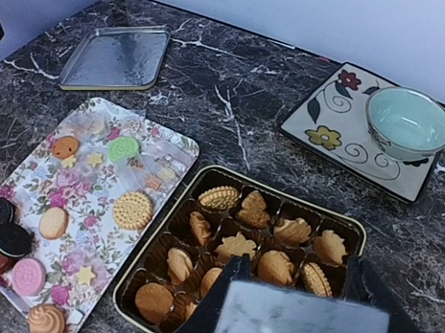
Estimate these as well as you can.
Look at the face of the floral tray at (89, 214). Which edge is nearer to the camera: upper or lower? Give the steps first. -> Normal (right, down, forward): x=-0.09, y=-0.56, z=-0.83
Result: The lower edge
